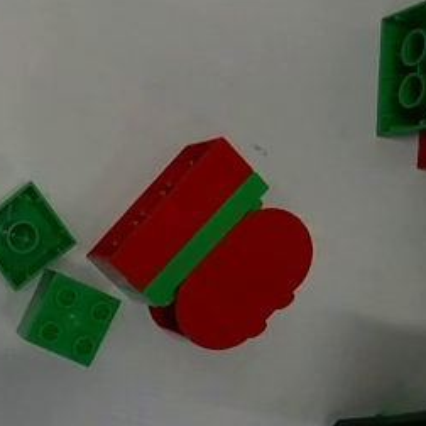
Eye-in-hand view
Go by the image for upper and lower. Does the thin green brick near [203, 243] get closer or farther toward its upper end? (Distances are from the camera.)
farther
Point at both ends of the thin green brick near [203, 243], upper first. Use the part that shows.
[263, 178] and [148, 301]
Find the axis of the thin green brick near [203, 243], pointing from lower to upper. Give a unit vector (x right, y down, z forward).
(0.63, -0.72, 0.29)
